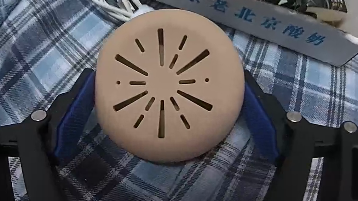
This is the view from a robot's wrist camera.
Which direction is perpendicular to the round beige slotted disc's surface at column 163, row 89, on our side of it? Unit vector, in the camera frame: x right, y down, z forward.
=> [-0.04, -0.07, -1.00]
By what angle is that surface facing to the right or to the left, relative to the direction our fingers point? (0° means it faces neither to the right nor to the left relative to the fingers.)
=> 8 degrees to the left.
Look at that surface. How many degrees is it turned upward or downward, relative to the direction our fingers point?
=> 42 degrees upward.
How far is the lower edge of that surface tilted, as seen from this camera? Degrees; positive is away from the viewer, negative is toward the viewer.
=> -7
